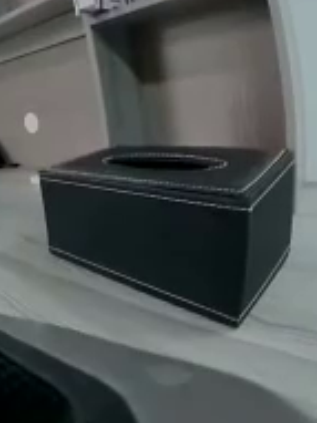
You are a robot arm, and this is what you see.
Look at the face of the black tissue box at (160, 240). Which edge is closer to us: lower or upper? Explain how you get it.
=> Normal (right, down, forward): x=-0.53, y=0.34, z=-0.78
Result: the upper edge
